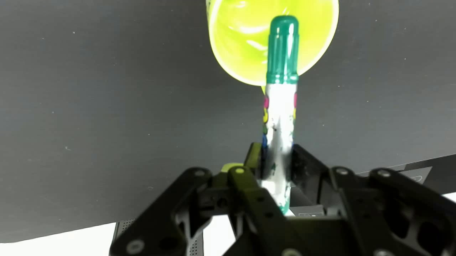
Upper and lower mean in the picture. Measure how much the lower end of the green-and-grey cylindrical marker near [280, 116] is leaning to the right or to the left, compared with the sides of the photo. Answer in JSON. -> {"direction": "left", "degrees": 4}
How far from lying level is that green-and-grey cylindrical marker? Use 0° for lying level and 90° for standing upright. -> 28°
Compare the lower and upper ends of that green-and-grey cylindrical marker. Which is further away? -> lower
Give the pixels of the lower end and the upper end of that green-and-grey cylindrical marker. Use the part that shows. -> [273, 212] and [287, 15]
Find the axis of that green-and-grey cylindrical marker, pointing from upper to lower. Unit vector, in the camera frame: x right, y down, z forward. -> [-0.02, 0.97, 0.24]
